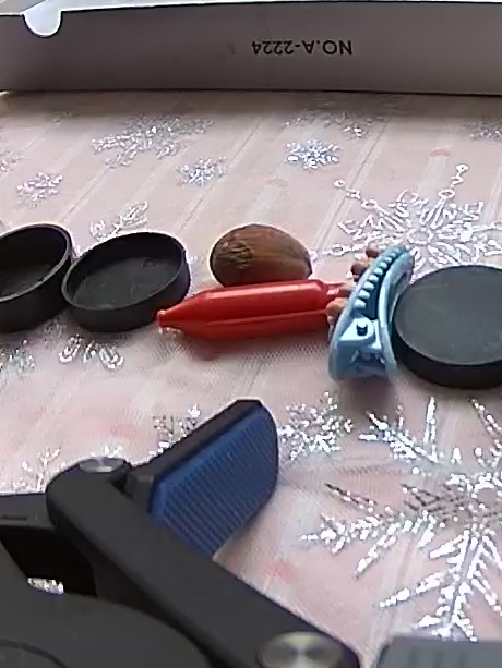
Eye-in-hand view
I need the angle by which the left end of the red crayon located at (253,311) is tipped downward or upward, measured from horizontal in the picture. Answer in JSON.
{"direction": "down", "degrees": 7}

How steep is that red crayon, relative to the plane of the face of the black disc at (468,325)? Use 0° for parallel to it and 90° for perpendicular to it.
1 degree.

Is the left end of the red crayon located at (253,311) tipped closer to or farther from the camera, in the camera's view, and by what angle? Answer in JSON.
{"direction": "farther", "degrees": 6}

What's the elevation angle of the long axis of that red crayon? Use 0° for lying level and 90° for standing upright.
2 degrees.

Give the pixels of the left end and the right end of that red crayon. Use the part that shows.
(157,322) and (350,300)

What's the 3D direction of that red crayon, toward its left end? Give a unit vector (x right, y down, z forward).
[-0.99, 0.12, 0.10]

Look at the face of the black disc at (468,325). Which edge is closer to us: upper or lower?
Lower.

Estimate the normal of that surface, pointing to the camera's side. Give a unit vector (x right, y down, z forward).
[-0.18, -0.73, -0.66]

